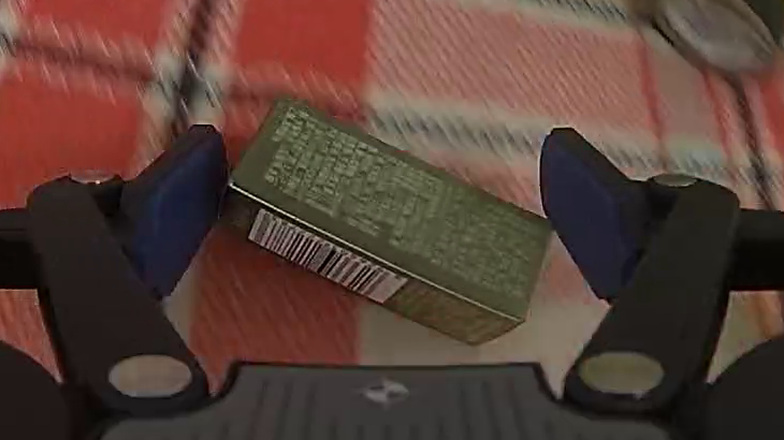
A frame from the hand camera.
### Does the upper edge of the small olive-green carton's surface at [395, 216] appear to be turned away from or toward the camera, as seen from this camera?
Away from the camera.

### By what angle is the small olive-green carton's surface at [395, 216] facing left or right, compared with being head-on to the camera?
21° right.

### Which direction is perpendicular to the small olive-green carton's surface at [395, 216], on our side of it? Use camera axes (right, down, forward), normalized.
[0.34, -0.32, -0.89]

